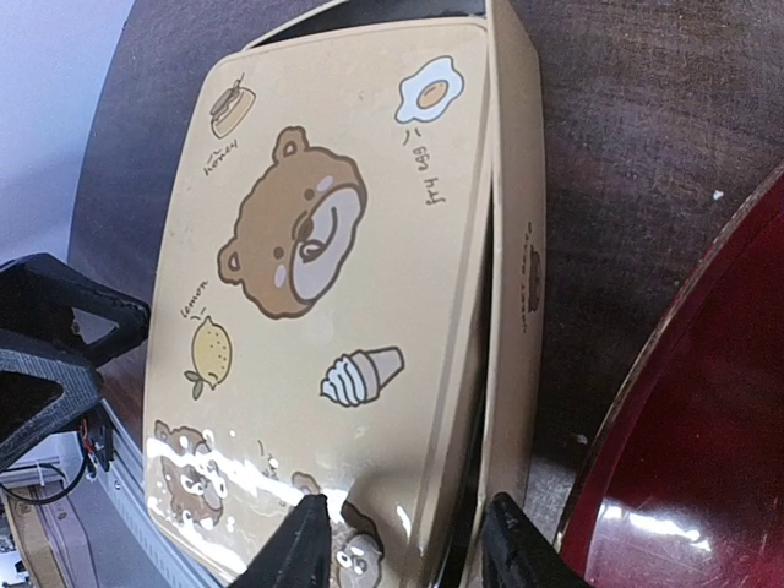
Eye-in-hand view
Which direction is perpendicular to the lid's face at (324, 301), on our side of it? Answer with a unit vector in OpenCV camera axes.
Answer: (-0.41, -0.11, -0.90)
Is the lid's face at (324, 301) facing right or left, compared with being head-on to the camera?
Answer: left
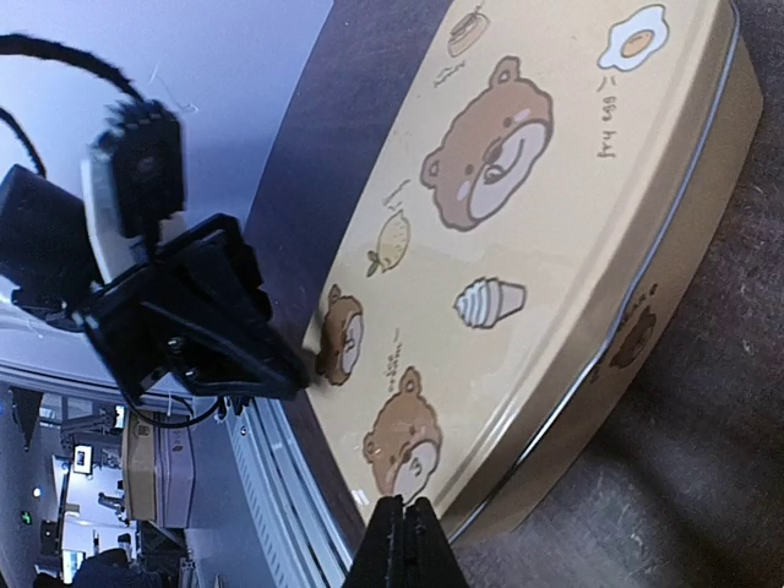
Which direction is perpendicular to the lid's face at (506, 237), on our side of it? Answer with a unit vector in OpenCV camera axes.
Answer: (-0.82, -0.21, -0.54)
